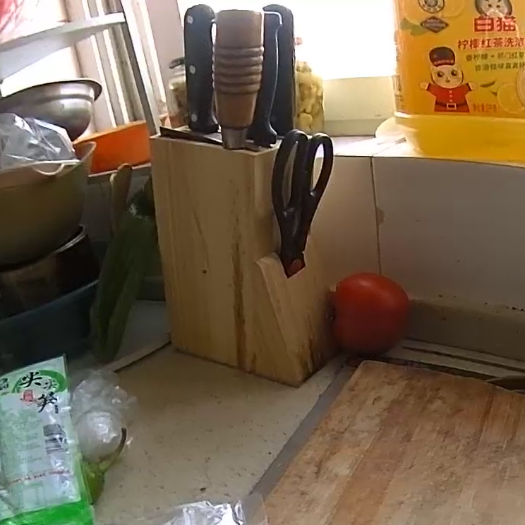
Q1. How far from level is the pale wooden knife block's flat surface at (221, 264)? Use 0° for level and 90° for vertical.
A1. 90 deg

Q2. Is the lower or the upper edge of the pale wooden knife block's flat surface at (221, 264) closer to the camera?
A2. The upper edge

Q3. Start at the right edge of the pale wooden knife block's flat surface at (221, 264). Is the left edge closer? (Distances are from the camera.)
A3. Nope

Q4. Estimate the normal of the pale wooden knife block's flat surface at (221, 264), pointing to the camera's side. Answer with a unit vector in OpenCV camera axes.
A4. x=-0.62, y=0.37, z=-0.69

